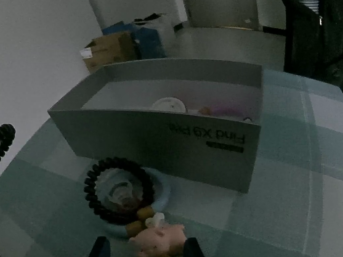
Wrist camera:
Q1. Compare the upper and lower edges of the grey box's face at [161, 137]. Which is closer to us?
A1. Upper

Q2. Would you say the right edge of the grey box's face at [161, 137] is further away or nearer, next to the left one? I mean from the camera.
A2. Nearer

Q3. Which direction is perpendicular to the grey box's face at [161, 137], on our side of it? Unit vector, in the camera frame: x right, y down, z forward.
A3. (-0.37, 0.61, -0.70)

